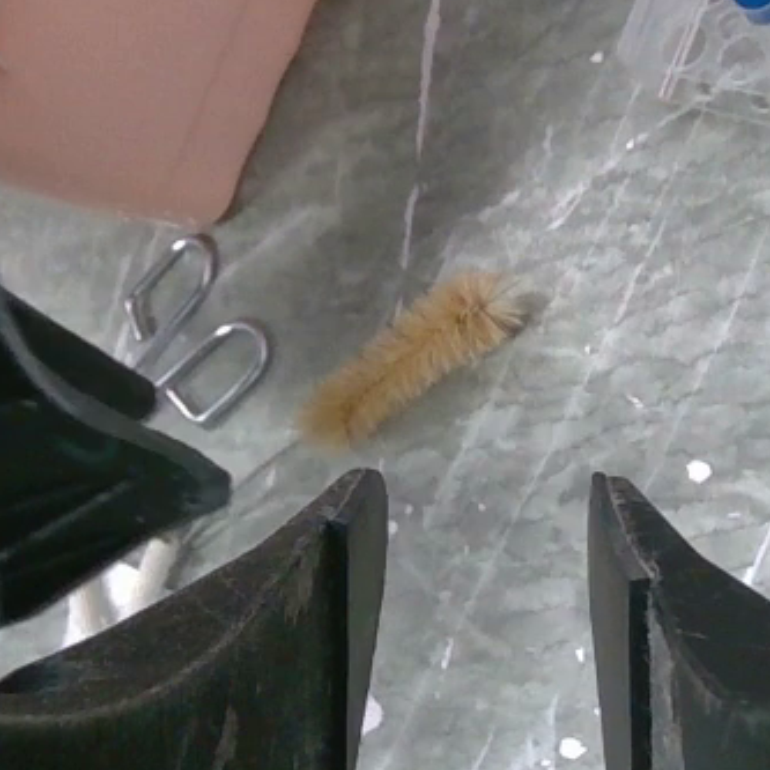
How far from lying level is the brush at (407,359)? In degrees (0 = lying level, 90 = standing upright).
1°
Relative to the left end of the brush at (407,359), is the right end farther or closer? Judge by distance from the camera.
Closer
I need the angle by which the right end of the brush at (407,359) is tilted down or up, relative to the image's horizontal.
38° up
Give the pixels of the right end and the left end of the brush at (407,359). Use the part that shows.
(507,282) and (306,438)
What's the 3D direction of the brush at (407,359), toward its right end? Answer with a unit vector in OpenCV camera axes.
(0.72, -0.56, -0.42)
